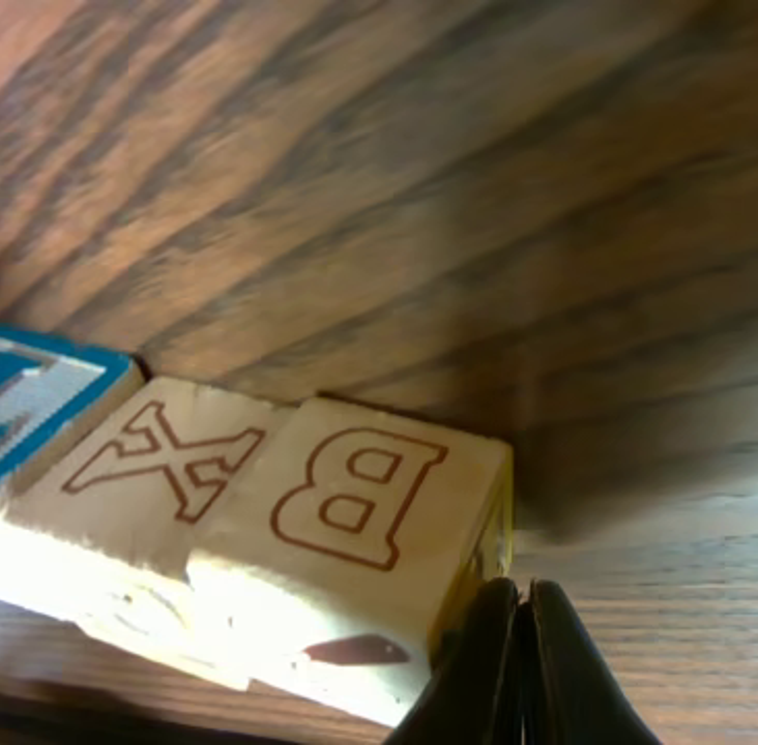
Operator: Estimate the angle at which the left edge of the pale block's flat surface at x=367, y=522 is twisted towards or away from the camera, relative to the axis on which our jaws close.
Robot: 1 degree towards
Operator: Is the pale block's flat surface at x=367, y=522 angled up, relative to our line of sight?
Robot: yep
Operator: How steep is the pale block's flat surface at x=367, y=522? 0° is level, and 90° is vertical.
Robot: 87 degrees
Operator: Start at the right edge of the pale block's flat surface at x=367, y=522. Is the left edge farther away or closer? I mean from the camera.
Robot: farther away
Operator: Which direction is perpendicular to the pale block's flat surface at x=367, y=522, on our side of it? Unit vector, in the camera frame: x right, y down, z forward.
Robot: (-0.14, -0.71, -0.69)
